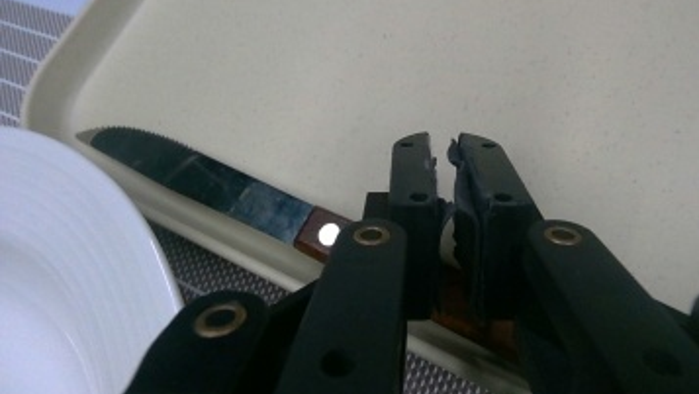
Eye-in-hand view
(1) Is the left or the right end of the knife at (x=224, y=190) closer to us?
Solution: Right
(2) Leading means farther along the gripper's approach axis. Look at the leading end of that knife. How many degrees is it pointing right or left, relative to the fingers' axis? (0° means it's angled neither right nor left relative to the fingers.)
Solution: Left by 64 degrees
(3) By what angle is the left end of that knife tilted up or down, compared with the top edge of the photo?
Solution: Up by 26 degrees
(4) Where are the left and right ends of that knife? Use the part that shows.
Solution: (x=85, y=123) and (x=336, y=244)
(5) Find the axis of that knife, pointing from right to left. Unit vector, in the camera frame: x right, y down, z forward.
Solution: [-0.81, -0.35, 0.47]
